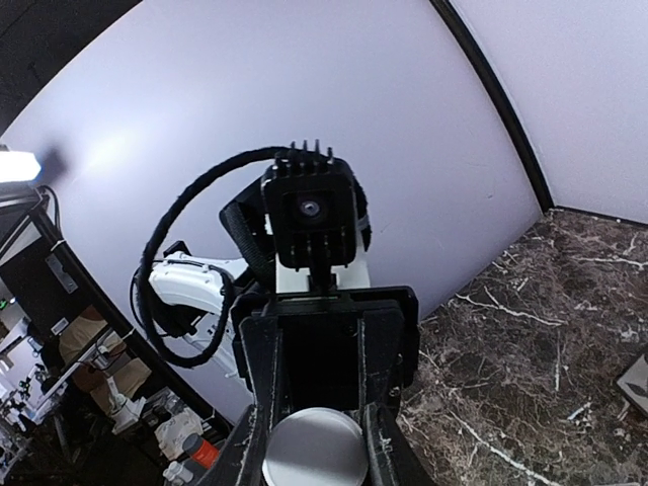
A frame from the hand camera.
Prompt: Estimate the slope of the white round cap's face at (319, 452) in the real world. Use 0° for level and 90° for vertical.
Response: 49°.

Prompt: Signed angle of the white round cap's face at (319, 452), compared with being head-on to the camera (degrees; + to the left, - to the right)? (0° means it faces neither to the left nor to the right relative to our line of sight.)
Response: 2

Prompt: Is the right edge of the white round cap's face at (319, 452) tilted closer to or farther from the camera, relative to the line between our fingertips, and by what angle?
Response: 2° closer.

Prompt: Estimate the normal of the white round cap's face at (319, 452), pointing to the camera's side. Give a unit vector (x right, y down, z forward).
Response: (-0.03, -0.52, -0.85)

